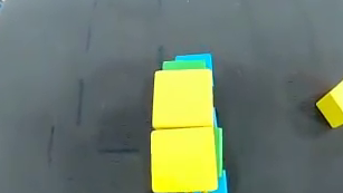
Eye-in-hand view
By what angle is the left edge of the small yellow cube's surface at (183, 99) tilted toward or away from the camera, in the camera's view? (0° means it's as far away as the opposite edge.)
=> Away by 6°
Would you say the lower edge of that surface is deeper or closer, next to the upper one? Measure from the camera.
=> Closer
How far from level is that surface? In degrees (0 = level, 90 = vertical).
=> 0°
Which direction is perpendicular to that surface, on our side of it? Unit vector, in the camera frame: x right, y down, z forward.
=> (-0.14, -0.36, -0.92)
